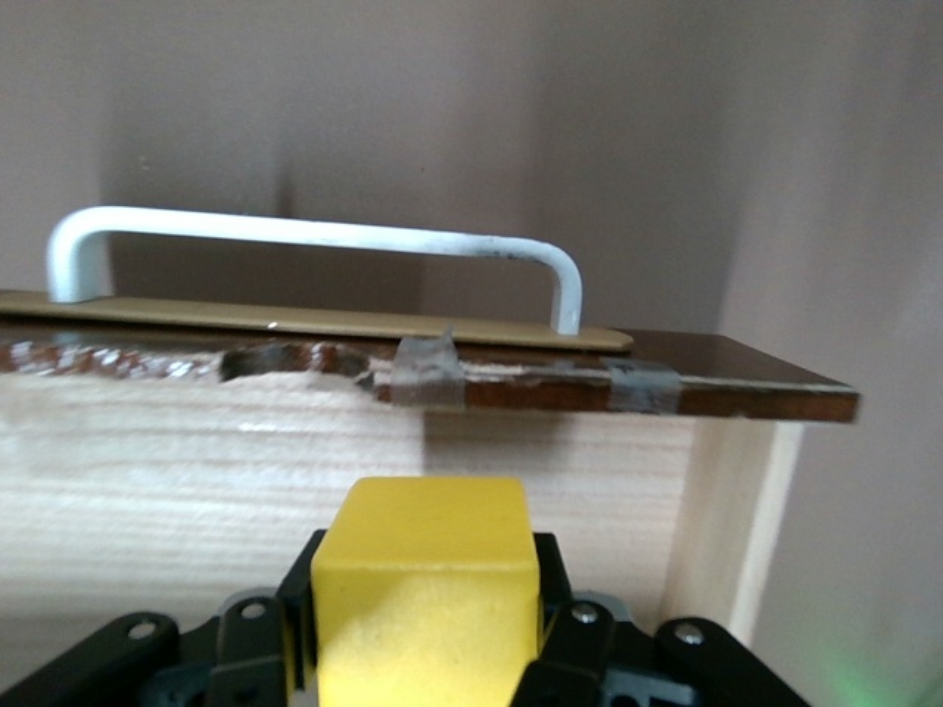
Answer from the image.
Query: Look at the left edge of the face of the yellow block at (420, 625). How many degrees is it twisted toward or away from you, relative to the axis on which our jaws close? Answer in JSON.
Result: {"direction": "none", "degrees": 0}
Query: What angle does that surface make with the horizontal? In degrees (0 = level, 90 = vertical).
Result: 9 degrees
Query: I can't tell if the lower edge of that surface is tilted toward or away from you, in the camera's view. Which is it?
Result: away
